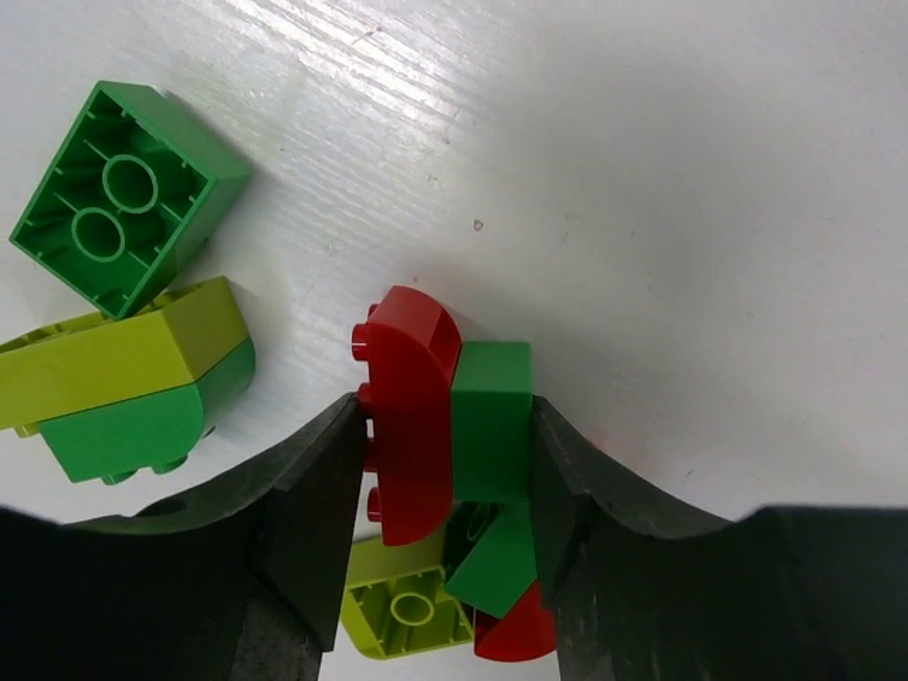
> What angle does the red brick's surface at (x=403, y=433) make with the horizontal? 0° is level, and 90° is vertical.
2°
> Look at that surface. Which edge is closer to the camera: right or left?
the right edge
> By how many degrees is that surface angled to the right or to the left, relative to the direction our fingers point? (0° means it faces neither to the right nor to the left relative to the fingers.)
to the left by 6°
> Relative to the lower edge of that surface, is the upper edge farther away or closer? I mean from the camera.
closer
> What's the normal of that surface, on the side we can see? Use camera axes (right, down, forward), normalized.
x=-0.12, y=0.37, z=-0.92
